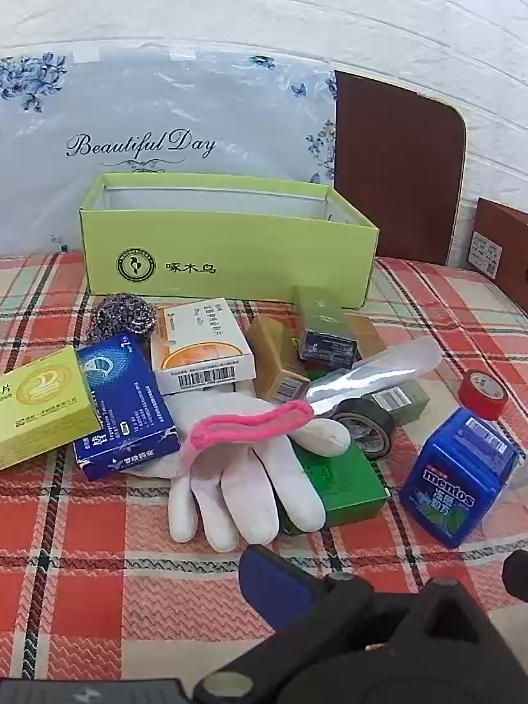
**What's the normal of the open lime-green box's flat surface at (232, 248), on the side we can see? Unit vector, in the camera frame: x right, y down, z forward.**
(0.14, 0.57, -0.81)

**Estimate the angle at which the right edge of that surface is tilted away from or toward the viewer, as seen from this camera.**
Away by 7 deg.

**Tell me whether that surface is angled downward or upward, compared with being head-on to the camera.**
Down.

